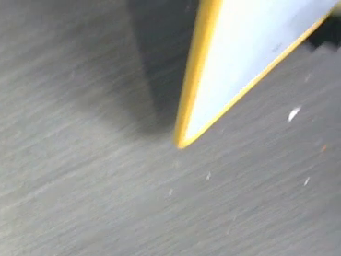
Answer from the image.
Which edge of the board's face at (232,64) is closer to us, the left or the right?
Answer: The left edge.
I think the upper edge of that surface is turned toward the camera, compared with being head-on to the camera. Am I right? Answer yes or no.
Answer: Yes.
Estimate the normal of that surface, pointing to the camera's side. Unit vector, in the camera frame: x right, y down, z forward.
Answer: x=0.76, y=0.60, z=-0.23
